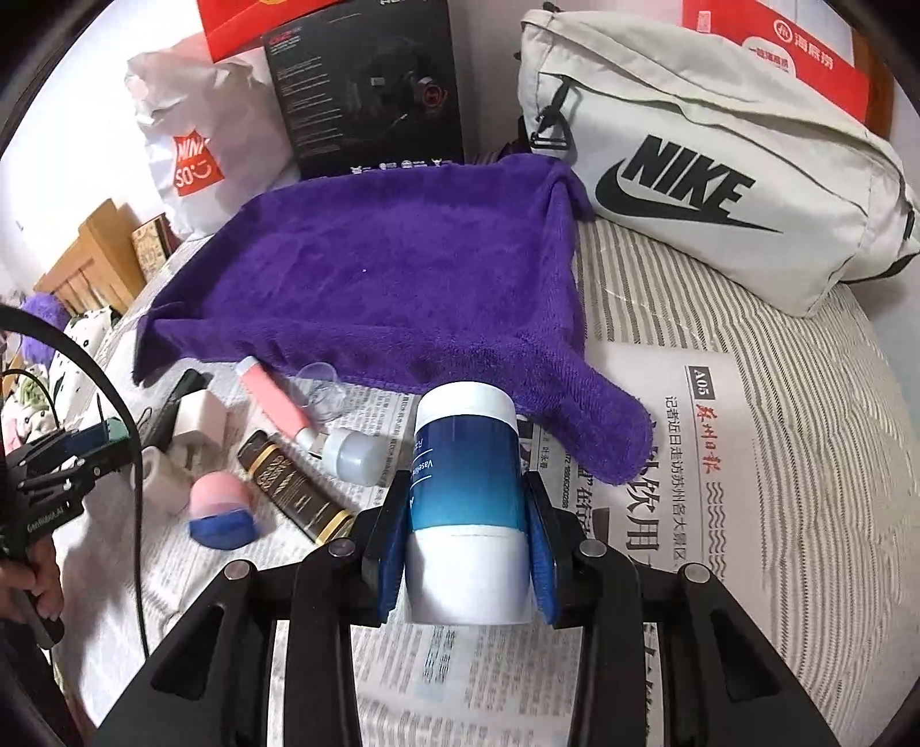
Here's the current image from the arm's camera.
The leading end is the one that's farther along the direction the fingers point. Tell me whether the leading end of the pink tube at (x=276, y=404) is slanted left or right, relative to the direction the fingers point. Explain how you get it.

Ends: upper (x=242, y=360); lower (x=312, y=446)
Axis, lower to upper (right, down, forward): [-0.76, -0.50, 0.41]
Fingers: [0.02, -0.21, 0.98]
Result: Left

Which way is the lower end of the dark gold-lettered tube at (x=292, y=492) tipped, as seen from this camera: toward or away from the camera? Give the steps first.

Ends: lower (x=343, y=539); upper (x=245, y=441)
Axis, upper to lower (right, down, forward): [0.82, 0.41, -0.41]
Result: Toward the camera

